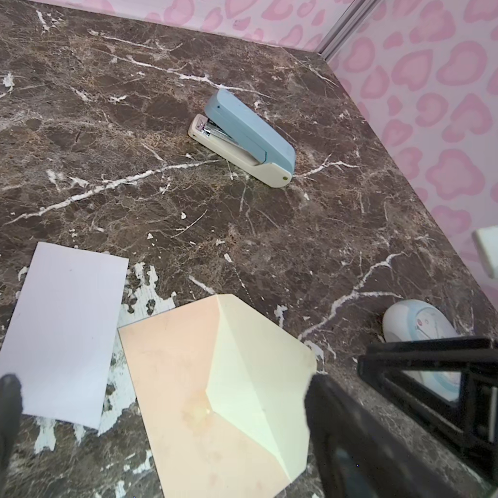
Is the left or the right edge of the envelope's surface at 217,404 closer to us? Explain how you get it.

Normal (right, down, forward): (0.55, -0.42, -0.72)
Result: left

